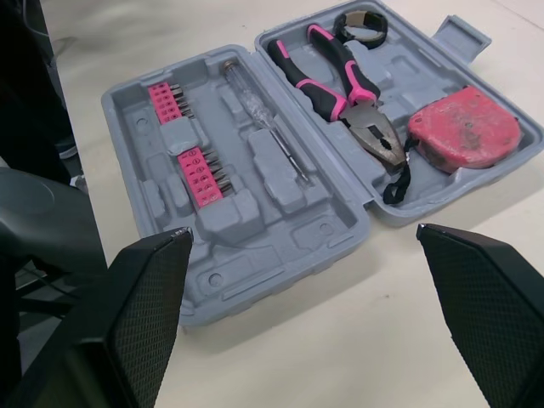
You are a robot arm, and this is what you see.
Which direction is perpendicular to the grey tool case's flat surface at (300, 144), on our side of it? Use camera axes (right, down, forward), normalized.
[-0.12, -0.56, -0.82]
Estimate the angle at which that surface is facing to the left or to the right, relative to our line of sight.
To the left by 4 deg.
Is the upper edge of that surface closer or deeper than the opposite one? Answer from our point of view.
Deeper.
